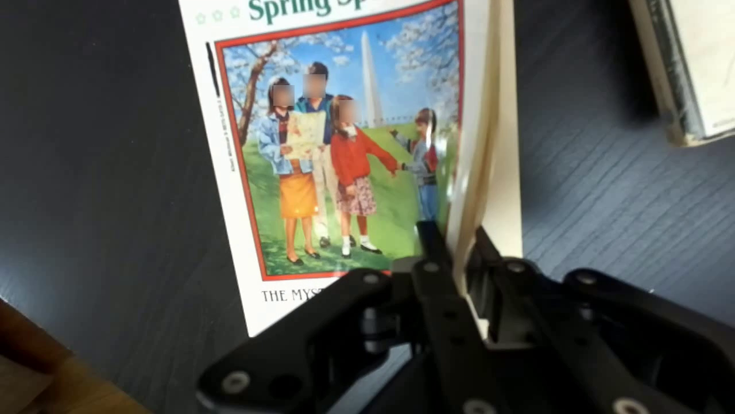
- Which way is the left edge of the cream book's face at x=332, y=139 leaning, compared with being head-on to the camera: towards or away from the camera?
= Away from the camera
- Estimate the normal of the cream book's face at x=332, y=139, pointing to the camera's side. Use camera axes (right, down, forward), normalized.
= (-0.22, 0.27, -0.94)
